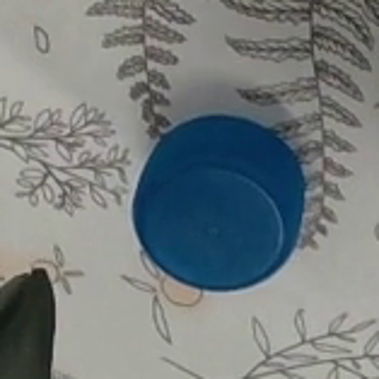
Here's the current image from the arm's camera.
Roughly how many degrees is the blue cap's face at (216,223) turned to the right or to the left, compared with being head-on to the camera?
9 degrees left.

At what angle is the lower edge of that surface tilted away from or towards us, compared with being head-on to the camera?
27 degrees away.

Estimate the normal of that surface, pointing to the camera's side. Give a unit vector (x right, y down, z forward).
x=-0.16, y=0.42, z=-0.89

